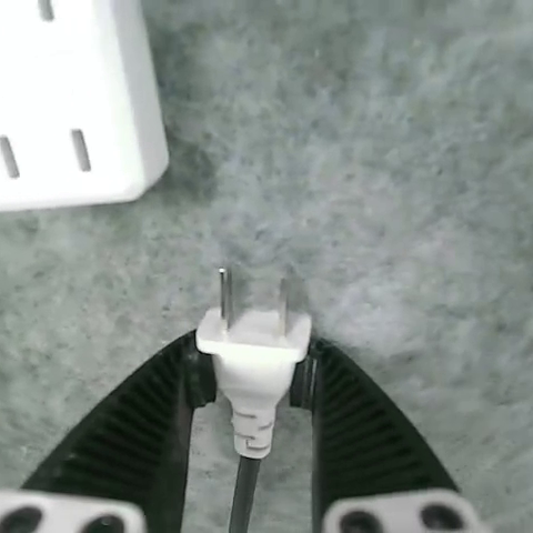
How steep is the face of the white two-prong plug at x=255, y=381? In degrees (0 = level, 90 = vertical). 9 degrees
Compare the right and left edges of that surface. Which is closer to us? the right edge
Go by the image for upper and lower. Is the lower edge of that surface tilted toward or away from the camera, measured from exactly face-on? away from the camera
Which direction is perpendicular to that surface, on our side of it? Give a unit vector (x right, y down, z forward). x=-0.13, y=0.58, z=-0.81
